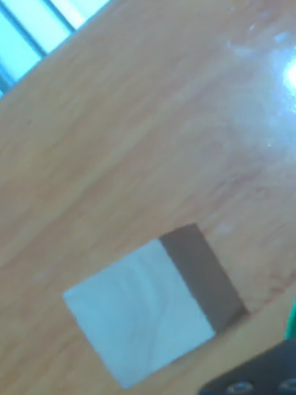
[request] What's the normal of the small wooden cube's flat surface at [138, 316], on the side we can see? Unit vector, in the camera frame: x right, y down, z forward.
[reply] (-0.33, 0.08, -0.94)
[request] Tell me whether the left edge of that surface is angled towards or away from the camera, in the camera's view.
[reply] away
